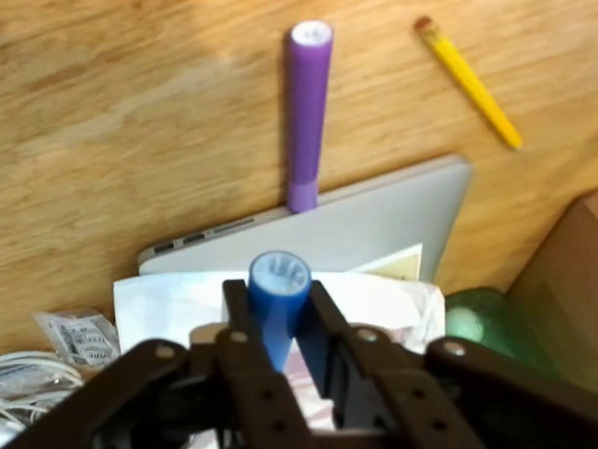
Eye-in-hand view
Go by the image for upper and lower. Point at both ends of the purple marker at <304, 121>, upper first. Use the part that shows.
<309, 20> and <300, 213>
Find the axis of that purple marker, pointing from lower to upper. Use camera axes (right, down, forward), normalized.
(0.02, -0.58, -0.82)
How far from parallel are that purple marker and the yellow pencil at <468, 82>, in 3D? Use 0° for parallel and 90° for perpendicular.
38°.
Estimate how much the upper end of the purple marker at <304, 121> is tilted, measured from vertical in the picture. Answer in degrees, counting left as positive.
-3
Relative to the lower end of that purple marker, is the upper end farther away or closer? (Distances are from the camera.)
Closer.
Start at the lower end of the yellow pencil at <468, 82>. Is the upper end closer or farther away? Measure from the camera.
Closer.
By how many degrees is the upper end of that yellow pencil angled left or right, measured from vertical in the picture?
Left by 38°.
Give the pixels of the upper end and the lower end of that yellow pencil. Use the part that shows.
<418, 17> and <520, 147>
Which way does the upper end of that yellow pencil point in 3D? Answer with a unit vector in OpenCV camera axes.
(-0.57, -0.32, -0.76)
